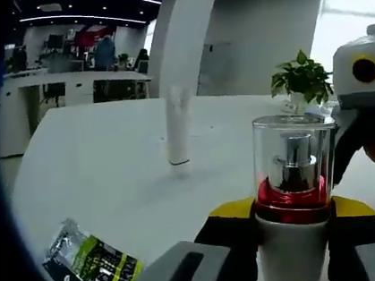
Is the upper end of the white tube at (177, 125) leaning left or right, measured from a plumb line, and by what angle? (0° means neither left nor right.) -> 0°
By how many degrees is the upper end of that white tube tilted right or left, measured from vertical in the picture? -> 1° right
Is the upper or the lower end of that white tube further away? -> Lower
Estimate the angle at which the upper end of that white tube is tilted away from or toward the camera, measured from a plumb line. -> 5° away
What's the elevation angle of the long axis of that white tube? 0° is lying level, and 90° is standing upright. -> 85°
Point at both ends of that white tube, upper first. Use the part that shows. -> (179, 85) and (178, 165)
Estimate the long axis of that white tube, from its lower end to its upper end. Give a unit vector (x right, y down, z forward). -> x=0.01, y=-0.96, z=-0.29
